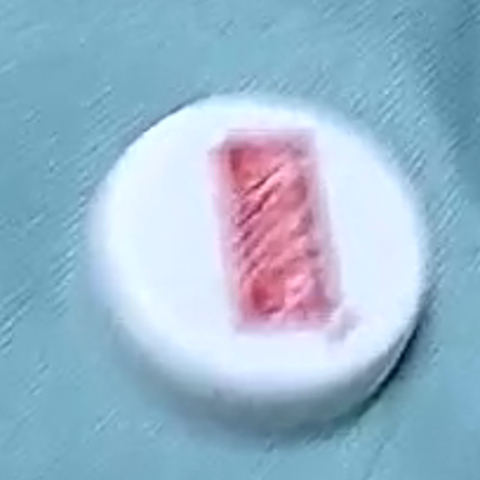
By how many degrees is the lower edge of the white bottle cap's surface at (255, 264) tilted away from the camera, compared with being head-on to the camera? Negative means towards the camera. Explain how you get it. Normal (right, down, forward): x=0.14, y=-0.47, z=-0.87
Result: -27
